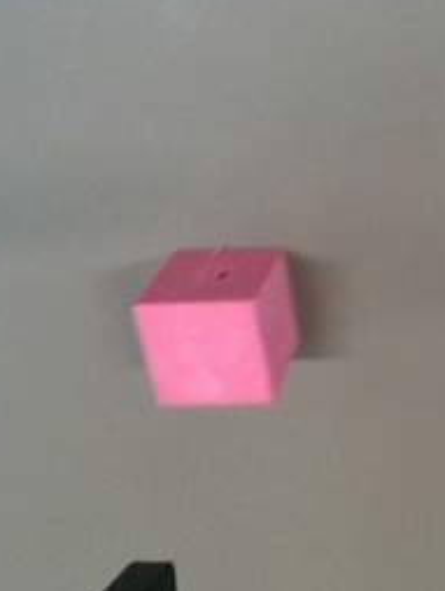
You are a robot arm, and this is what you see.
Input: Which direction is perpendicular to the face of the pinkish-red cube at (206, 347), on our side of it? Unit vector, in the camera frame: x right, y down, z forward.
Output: (-0.29, 0.46, -0.84)
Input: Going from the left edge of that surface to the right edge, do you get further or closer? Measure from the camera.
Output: closer
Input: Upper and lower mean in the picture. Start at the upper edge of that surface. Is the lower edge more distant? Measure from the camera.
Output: yes
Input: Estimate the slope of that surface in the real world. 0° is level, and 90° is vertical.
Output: 1 deg
